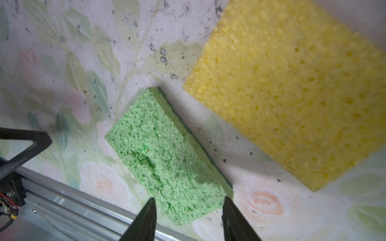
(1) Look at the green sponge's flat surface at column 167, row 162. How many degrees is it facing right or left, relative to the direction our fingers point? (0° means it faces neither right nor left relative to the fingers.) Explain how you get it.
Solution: Normal (right, down, forward): [-0.26, 0.23, -0.94]
Fingers: [-0.04, -0.41, 0.91]
Result: Left by 17 deg
